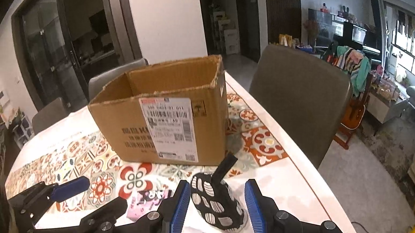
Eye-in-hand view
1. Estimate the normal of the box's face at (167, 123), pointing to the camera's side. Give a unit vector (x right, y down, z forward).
x=-0.15, y=0.61, z=-0.78
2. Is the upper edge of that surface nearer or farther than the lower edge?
Nearer.
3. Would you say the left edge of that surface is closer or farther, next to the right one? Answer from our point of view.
Farther.
